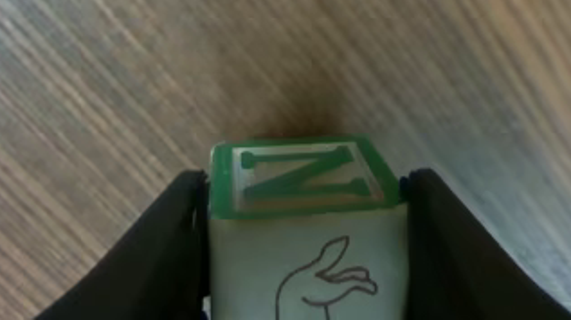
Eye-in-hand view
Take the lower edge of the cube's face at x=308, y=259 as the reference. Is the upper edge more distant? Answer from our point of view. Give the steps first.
Normal (right, down, forward): (0.06, 0.34, -0.94)
Result: No

